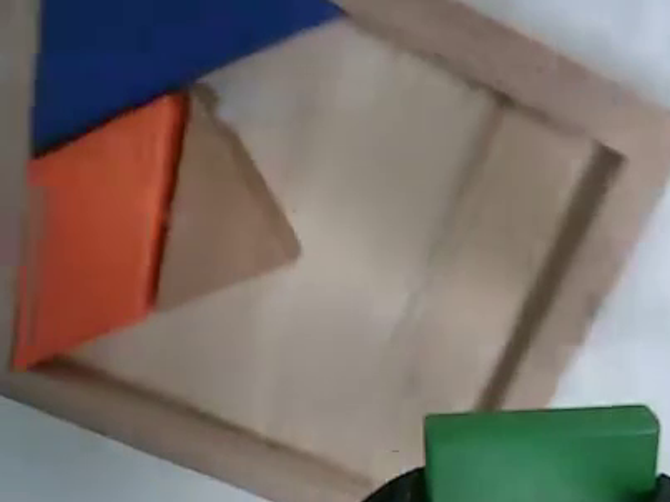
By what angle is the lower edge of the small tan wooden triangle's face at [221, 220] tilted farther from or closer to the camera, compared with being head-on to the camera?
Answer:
Farther from the camera by 18 deg
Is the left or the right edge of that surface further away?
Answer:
The left edge
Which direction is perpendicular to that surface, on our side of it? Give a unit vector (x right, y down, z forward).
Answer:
(-0.29, 0.31, -0.91)
